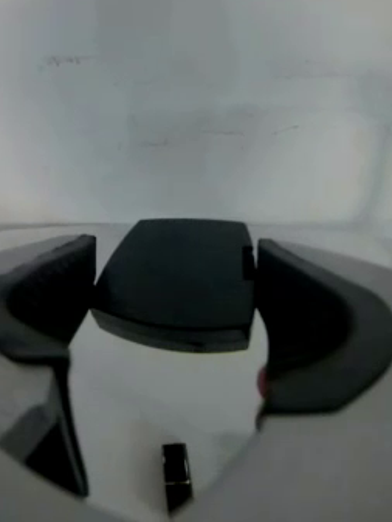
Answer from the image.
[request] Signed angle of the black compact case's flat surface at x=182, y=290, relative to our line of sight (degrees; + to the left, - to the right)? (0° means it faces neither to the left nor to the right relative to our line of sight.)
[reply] -1
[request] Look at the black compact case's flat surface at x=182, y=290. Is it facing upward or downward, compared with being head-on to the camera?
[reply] up
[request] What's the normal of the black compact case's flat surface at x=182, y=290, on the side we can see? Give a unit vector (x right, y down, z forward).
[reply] x=0.05, y=-0.61, z=-0.79
